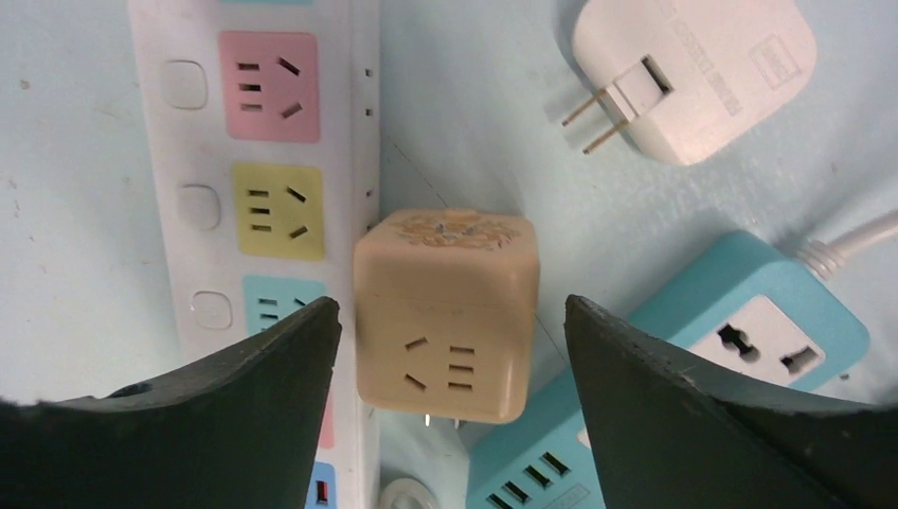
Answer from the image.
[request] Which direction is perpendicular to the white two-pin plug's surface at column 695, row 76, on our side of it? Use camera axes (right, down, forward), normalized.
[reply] (-0.16, 0.30, -0.94)
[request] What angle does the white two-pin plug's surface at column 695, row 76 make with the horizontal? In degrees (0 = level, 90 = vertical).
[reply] 1 degree.
